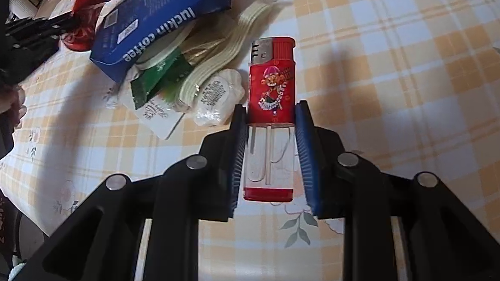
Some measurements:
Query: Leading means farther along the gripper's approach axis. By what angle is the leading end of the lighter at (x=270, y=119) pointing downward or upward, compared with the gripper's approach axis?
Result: 48 degrees upward
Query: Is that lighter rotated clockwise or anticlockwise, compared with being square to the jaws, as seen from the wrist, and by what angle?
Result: 2 degrees clockwise
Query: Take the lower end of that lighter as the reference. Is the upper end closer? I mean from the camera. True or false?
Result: False
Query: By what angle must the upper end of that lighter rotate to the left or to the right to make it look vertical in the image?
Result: Turn it 2 degrees to the left
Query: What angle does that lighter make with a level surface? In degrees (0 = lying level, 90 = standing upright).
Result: 8 degrees
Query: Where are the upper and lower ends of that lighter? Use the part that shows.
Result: (x=272, y=36) and (x=267, y=201)
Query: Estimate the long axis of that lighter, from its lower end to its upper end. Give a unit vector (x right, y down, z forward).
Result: (0.05, -0.99, 0.13)
